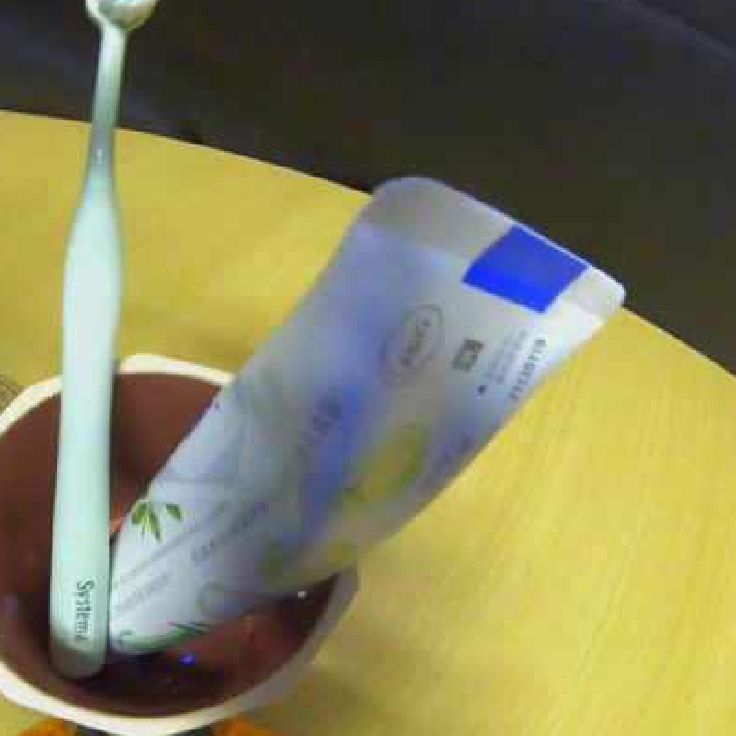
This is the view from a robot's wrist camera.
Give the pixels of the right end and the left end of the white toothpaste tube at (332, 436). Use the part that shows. (539, 218) and (102, 640)
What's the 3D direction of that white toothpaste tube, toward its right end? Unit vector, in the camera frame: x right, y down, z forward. (0.62, -0.72, -0.30)
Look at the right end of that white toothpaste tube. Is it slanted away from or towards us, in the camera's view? towards us
